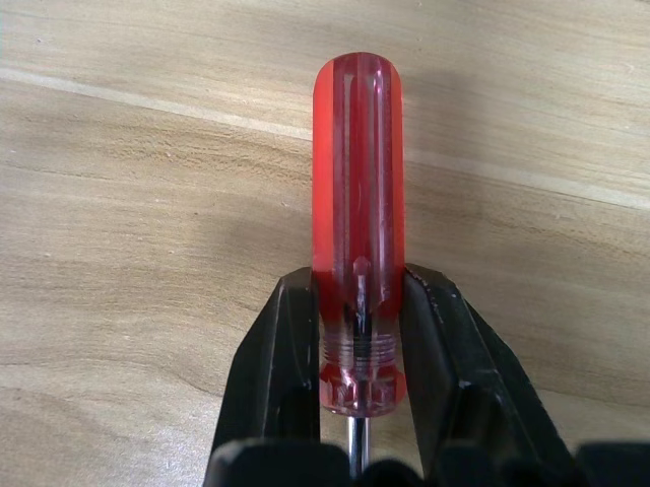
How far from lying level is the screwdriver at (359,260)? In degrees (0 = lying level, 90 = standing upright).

8 degrees

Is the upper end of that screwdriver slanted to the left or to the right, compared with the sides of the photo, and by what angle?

0 degrees

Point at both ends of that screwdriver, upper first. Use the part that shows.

(357,53) and (360,476)

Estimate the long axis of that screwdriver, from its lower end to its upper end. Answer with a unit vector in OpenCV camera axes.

(-0.01, -1.00, 0.02)

